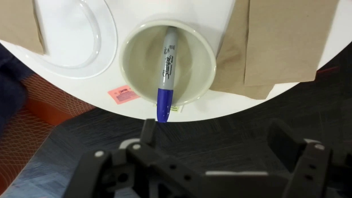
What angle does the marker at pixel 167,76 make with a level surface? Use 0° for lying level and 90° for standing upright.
31 degrees
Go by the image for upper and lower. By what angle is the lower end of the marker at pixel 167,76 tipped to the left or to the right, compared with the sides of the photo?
left by 7 degrees
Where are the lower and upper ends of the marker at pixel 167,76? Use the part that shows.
161,122 and 173,26
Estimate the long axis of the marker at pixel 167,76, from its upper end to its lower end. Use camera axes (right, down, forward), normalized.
(-0.13, 0.98, 0.17)
